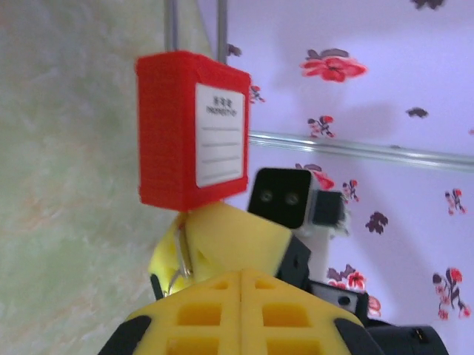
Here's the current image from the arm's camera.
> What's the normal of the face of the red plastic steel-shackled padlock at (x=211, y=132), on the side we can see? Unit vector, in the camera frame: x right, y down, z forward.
[0.83, 0.13, -0.54]
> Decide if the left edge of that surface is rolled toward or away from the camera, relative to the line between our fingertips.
toward the camera
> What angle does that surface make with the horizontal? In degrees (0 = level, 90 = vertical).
20 degrees
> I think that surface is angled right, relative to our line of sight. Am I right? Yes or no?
yes
